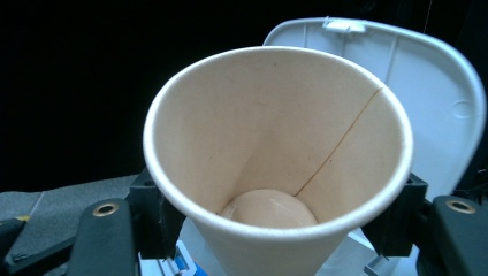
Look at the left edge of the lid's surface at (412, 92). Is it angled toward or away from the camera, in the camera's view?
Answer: away from the camera
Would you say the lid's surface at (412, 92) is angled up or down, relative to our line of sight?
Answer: down
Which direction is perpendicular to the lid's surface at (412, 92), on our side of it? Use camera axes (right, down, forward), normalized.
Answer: [-0.83, 0.31, -0.47]
